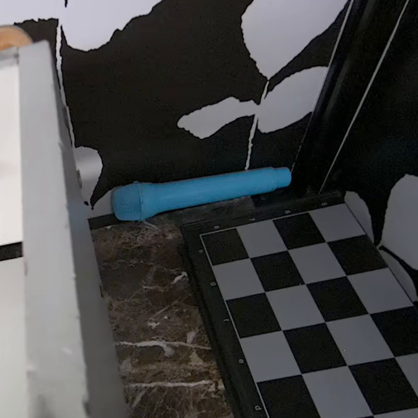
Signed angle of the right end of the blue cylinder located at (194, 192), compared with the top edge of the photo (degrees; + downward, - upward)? -10
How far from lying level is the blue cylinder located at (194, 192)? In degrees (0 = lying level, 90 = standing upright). 8°
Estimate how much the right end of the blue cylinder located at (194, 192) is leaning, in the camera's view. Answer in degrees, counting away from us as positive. 23
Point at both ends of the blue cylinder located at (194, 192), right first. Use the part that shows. (291, 174) and (109, 208)
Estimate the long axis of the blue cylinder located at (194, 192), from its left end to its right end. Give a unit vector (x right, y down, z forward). x=0.91, y=-0.16, z=0.39
